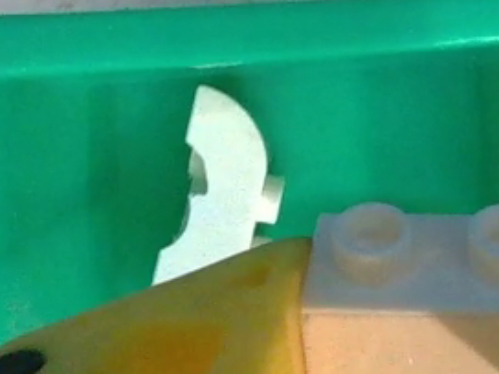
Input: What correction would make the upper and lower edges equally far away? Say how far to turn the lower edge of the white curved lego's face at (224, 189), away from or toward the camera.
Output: turn it 8° toward the camera
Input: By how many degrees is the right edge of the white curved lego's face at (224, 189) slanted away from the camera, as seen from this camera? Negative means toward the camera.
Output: -5
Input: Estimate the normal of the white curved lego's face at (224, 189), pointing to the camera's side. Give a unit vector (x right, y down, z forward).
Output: x=-0.06, y=0.13, z=-0.99
